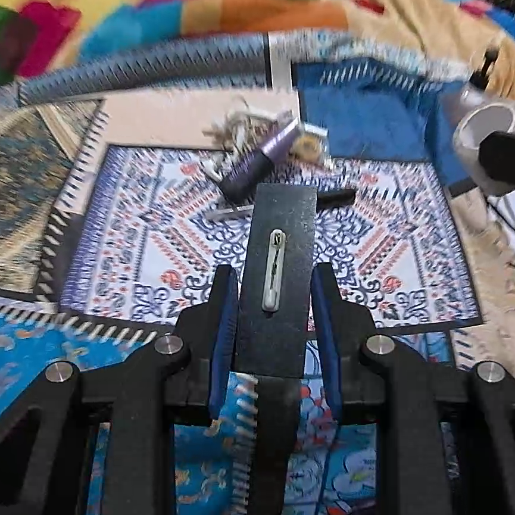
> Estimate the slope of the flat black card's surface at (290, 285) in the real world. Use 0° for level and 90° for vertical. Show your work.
Normal (right, down, forward): x=-0.05, y=-0.36, z=-0.93
Up: x=0.05, y=-0.48, z=-0.88
Result: 9°
